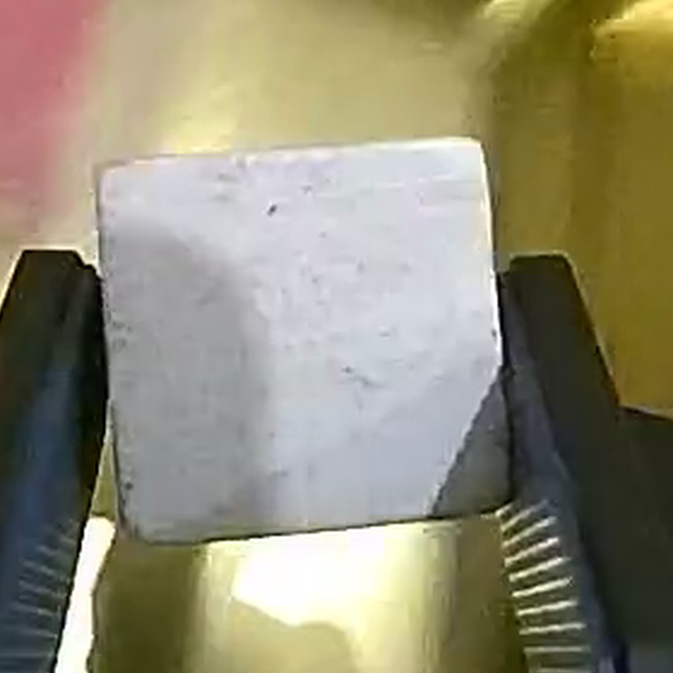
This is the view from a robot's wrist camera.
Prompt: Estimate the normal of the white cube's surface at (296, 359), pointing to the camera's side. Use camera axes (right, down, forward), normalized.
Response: (0.06, 0.12, -0.99)

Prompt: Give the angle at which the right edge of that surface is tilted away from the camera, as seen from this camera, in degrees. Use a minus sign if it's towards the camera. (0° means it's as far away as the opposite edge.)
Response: 2

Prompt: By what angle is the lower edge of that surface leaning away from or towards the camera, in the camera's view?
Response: Away by 8°.

